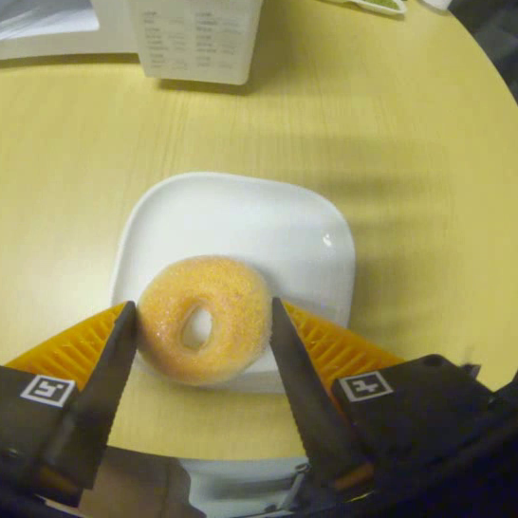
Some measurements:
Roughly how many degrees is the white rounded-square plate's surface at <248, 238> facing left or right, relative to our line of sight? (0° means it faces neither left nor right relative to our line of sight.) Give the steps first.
Normal (right, down, forward): (0.13, -0.08, -0.99)
Result: 5° right.
